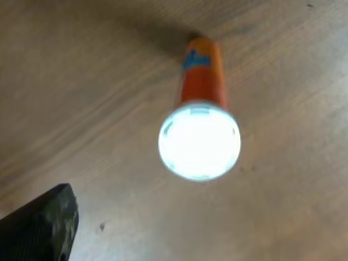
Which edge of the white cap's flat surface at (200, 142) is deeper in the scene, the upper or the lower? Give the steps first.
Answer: Normal (right, down, forward): [-0.16, 0.44, -0.88]
Result: The lower edge
